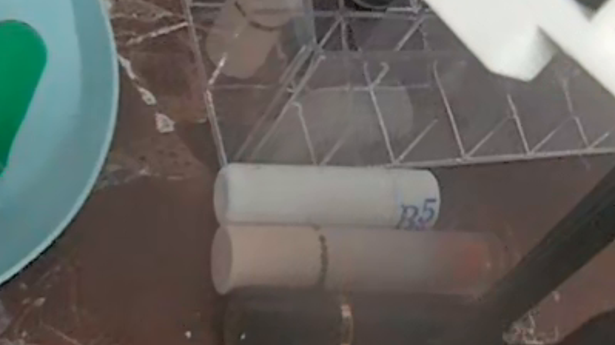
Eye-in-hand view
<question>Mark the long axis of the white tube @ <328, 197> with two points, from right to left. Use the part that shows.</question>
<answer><440, 203> and <213, 191></answer>
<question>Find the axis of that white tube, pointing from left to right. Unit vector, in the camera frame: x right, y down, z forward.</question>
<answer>x=0.92, y=0.06, z=0.39</answer>
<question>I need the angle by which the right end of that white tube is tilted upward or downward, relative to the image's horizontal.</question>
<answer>downward by 3°</answer>
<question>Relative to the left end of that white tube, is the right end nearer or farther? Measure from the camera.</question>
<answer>farther</answer>
